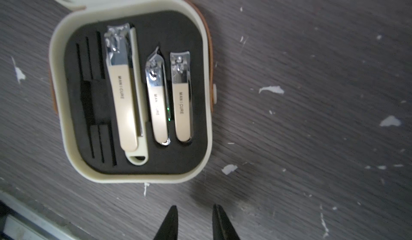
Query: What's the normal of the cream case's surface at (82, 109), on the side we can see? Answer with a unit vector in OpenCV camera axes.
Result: (-0.09, 0.10, -0.99)
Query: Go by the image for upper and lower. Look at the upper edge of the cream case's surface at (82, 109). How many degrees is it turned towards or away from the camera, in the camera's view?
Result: Towards the camera by 5°
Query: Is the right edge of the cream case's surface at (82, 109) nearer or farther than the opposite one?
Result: Nearer
